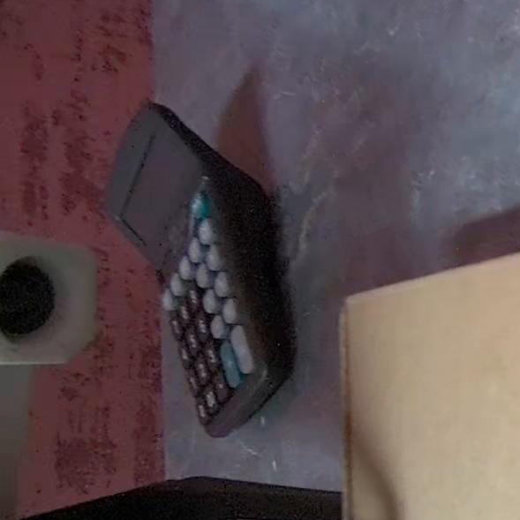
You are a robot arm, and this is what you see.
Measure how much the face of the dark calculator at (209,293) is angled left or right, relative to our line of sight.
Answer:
Left by 75 deg.
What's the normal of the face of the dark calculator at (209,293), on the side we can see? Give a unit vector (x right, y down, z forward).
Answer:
[-0.95, 0.03, -0.31]
